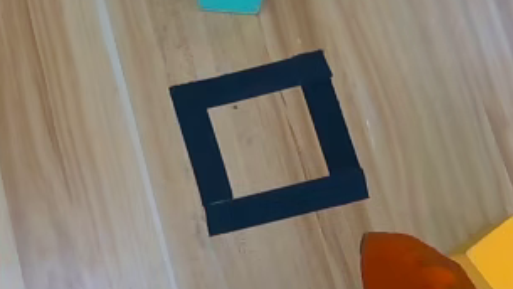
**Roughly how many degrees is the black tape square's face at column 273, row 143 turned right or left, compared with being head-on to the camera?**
Right by 7°.

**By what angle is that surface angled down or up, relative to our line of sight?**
Up by 17°.

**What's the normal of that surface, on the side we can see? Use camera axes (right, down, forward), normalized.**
[0.10, -0.30, -0.95]

